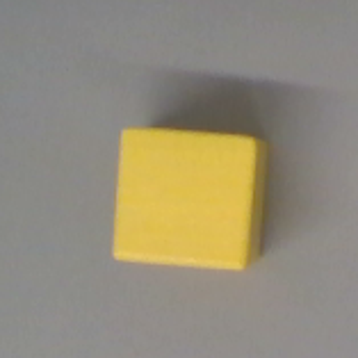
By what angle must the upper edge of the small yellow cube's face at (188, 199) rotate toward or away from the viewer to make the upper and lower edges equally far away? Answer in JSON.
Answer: {"turn": "away", "degrees": 3}
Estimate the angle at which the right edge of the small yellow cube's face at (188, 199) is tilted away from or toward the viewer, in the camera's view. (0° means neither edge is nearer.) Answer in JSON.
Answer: {"direction": "toward", "degrees": 7}
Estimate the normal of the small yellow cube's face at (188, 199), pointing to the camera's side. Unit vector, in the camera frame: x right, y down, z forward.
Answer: (-0.13, 0.04, -0.99)
